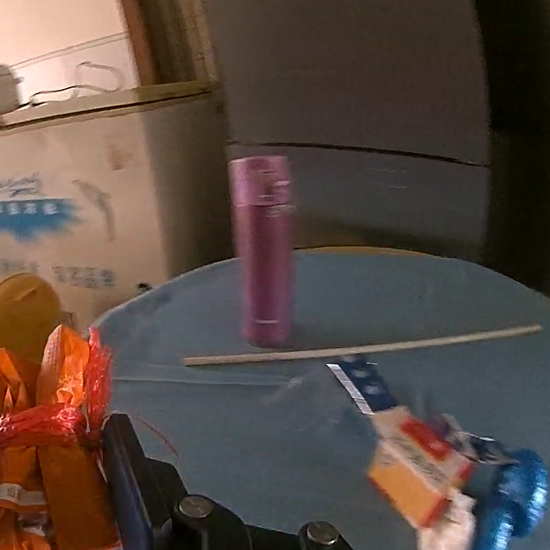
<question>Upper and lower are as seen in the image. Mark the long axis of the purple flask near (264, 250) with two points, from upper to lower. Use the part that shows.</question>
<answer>(257, 156) and (264, 346)</answer>
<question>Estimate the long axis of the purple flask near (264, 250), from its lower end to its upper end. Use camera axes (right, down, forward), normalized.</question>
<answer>[0.00, -0.90, -0.44]</answer>
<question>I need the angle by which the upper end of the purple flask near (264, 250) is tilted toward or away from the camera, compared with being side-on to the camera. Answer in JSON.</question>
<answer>{"direction": "toward", "degrees": 24}</answer>
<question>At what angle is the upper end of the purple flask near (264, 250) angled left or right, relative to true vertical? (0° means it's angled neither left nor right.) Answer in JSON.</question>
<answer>{"direction": "none", "degrees": 0}</answer>
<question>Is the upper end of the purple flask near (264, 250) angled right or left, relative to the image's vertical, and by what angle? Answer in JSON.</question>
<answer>{"direction": "left", "degrees": 2}</answer>
